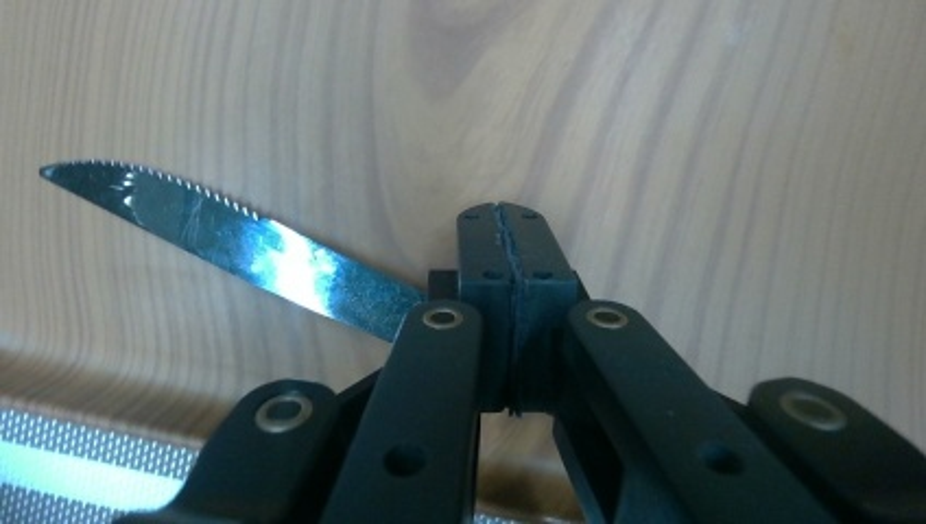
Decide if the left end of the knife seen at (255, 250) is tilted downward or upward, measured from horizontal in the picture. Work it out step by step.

Ends: left (49, 154); right (412, 323)
Result: up

